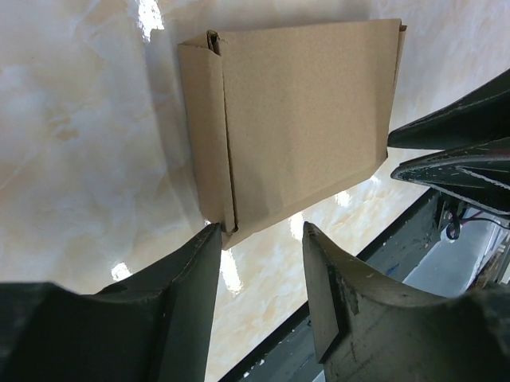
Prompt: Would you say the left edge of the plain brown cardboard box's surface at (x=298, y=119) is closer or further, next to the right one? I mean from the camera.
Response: closer

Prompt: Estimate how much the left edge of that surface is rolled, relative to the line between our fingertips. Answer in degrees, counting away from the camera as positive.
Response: -39

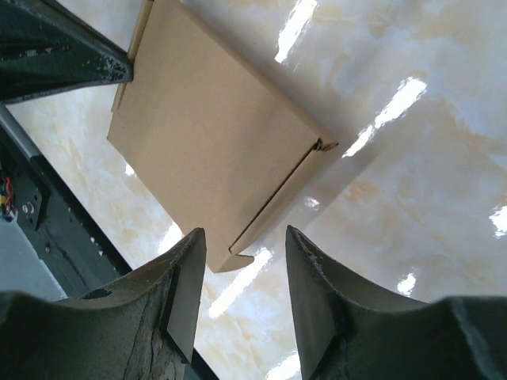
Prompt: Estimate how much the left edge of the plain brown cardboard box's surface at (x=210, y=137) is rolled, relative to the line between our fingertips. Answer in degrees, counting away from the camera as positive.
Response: 36

